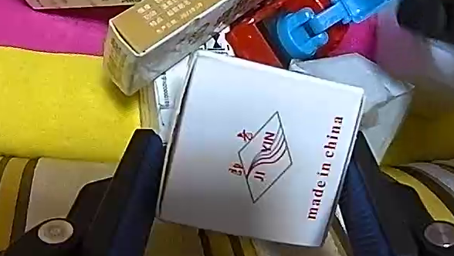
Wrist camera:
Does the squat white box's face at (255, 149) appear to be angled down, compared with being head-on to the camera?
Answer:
yep
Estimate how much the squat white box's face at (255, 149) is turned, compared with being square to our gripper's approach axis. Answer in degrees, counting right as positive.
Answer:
1
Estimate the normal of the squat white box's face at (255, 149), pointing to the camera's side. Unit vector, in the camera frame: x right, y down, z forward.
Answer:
[0.00, 0.11, -0.99]
